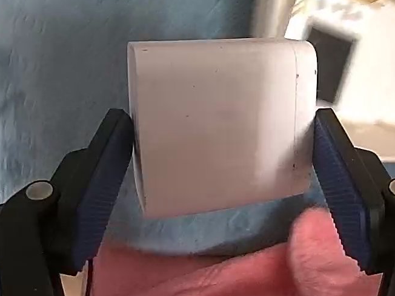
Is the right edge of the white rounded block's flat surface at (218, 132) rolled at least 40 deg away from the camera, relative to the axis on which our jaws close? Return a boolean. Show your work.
Normal (right, down, forward): [0.24, 0.26, -0.93]
Line between the fingertips: [1.00, 0.01, -0.04]
Result: false
